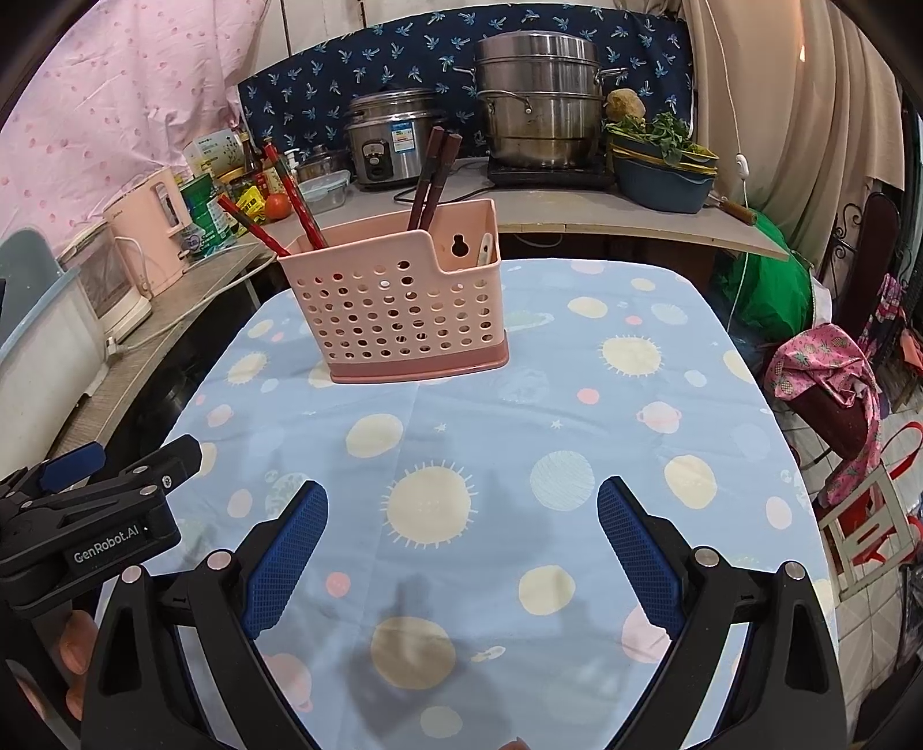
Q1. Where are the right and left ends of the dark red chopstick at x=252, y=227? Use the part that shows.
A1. x=288, y=257 and x=218, y=197

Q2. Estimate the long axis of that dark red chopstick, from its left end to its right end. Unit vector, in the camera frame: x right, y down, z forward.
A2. (0.45, 0.43, 0.78)

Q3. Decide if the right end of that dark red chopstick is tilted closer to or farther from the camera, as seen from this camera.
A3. farther from the camera

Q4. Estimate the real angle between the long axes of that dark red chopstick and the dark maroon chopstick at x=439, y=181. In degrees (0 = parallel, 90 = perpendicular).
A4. 46°

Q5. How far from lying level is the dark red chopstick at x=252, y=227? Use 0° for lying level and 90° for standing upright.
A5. 64°

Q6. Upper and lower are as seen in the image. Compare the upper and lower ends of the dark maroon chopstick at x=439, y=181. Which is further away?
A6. the lower end

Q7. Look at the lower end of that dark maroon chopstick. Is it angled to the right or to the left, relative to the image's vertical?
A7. to the left

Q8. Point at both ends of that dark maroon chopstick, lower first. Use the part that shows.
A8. x=423, y=229 and x=456, y=133

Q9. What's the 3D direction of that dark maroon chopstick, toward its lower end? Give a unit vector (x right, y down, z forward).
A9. (-0.31, 0.57, 0.76)

